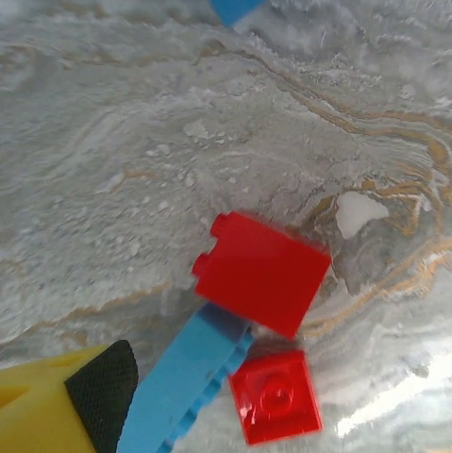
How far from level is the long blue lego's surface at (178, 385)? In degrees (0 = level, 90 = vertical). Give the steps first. Normal (right, down, forward): (-0.25, 0.06, -0.97)
Up: (-0.24, 0.06, -0.97)
Result: 1 degree.
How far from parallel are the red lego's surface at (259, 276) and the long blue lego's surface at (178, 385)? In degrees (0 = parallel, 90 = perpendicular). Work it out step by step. Normal (right, down, forward): (-0.26, 0.05, -0.96)
Other normal: (-0.25, 0.06, -0.97)
Result: 1 degree.
